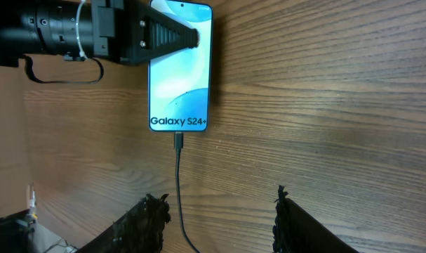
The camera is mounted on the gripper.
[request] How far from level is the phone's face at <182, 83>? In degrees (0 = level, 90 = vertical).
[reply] 43 degrees
